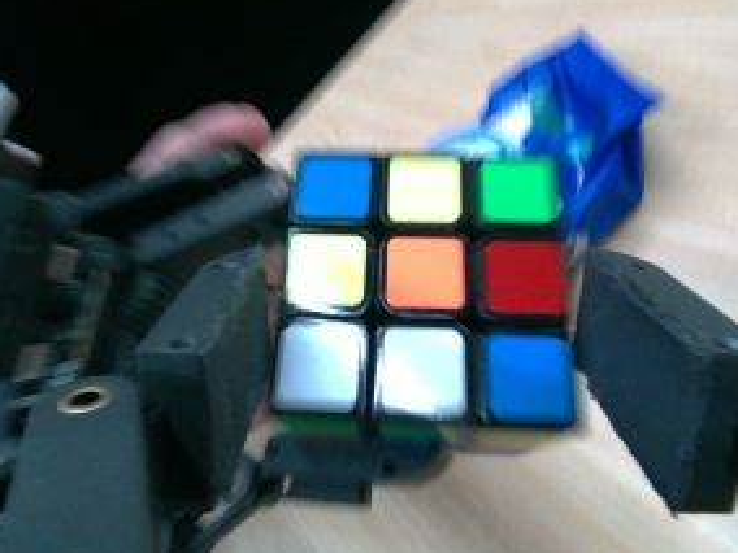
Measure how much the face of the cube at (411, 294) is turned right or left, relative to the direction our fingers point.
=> 3 deg left
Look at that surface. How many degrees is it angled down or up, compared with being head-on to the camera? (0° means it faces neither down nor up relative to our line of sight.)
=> 19 deg up
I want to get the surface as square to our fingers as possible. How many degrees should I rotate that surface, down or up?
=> Turn it 40 deg down
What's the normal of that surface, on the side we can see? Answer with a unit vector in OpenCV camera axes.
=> x=-0.05, y=-0.36, z=-0.93
